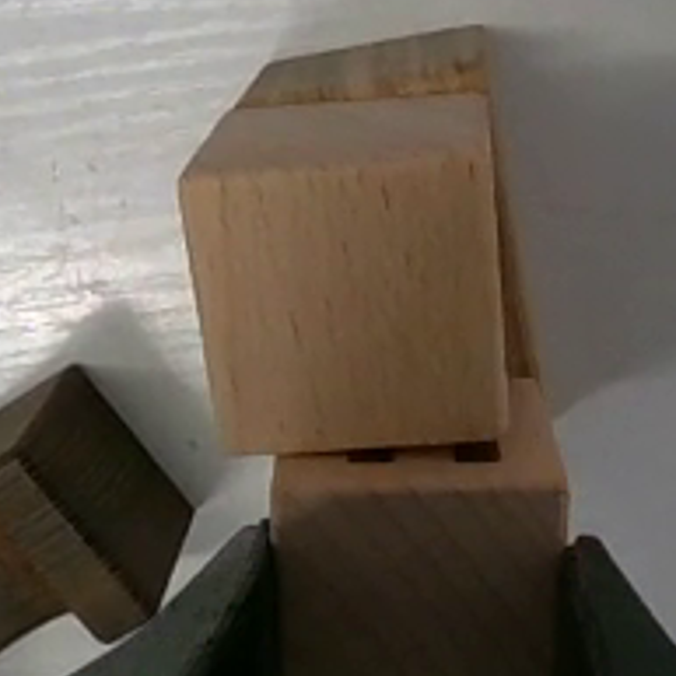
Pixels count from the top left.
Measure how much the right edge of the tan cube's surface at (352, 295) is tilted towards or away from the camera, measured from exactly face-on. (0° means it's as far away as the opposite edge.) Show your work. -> Normal (right, down, forward): x=-0.09, y=0.34, z=-0.93
Result: towards by 5 deg
